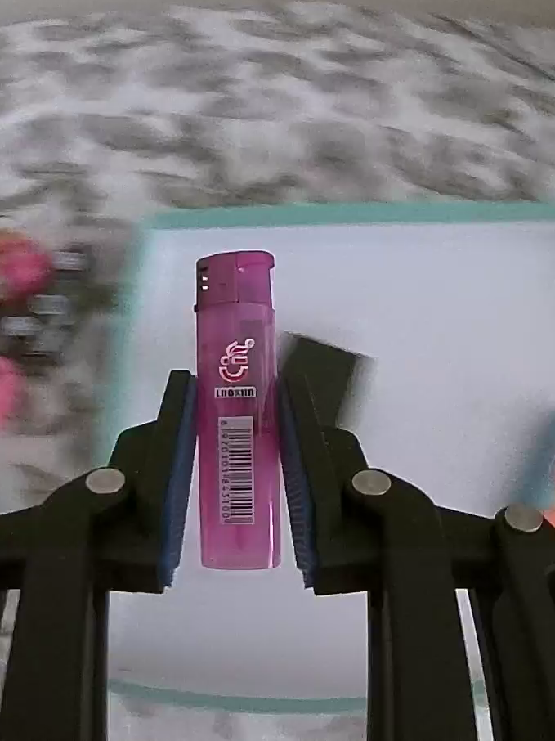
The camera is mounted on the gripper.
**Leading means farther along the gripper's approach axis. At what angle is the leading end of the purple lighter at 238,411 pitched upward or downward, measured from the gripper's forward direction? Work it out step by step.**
Ends: upper 239,251; lower 236,569
Axis, lower to upper (right, down, forward): x=-0.01, y=-1.00, z=0.06
Fingers: x=-0.09, y=-0.47, z=0.88
Result: Up by 58°

